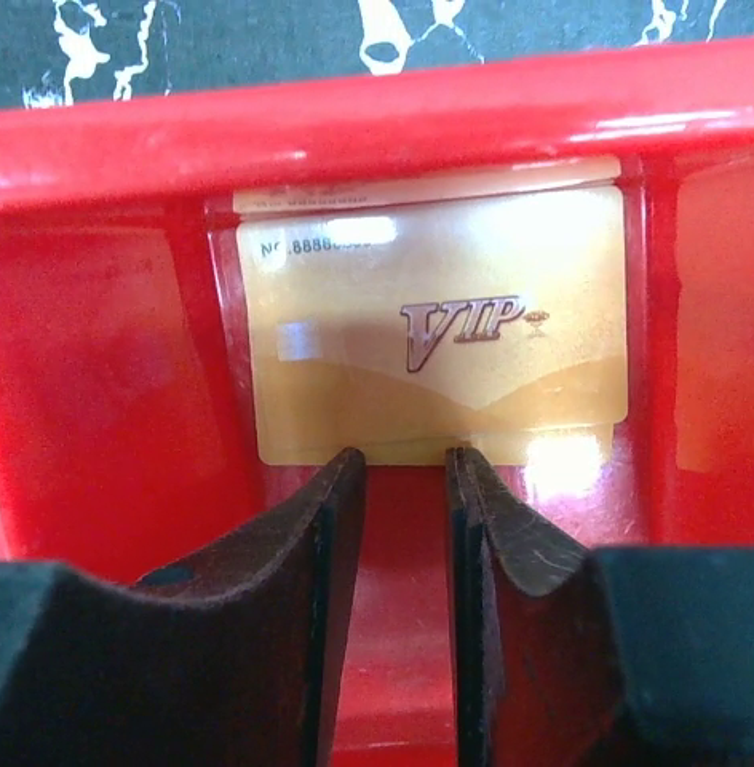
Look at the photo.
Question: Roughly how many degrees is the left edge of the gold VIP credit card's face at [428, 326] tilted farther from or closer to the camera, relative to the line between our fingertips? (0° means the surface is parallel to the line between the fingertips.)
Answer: 3° farther

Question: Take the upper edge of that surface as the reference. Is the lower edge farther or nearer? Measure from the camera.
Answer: farther

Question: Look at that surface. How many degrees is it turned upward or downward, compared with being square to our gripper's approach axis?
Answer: 32° up

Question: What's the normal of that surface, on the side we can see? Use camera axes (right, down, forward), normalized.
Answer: x=-0.11, y=0.30, z=-0.95

